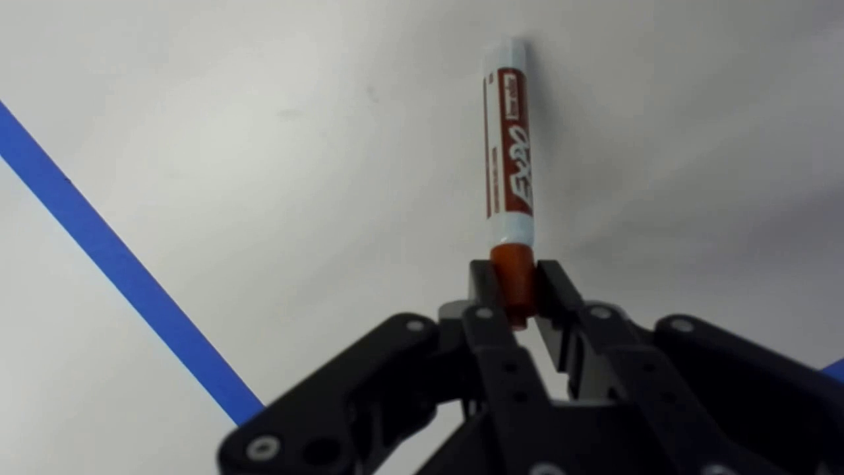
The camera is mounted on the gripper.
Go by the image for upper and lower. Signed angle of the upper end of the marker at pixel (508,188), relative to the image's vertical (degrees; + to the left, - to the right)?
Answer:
4
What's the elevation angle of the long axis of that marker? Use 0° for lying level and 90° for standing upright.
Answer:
40 deg
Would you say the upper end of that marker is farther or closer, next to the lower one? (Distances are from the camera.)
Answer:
farther
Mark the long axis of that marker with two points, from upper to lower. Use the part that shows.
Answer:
(498,39) and (517,329)
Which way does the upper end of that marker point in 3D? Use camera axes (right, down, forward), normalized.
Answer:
[0.02, -0.90, 0.43]
